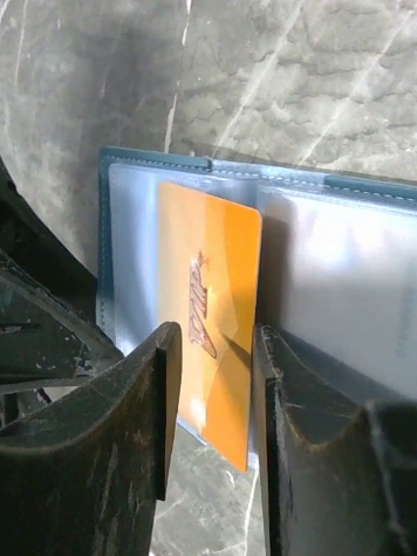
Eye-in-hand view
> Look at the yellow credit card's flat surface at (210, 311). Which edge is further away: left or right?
The left edge.
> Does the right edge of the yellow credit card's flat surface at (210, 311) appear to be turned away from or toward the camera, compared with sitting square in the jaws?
Toward the camera.
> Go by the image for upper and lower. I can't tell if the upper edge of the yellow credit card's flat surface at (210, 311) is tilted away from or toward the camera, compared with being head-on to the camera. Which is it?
Toward the camera.
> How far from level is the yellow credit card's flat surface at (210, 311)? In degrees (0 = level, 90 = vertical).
4 degrees.
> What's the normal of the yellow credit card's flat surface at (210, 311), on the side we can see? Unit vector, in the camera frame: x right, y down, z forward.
[-0.79, 0.14, -0.60]
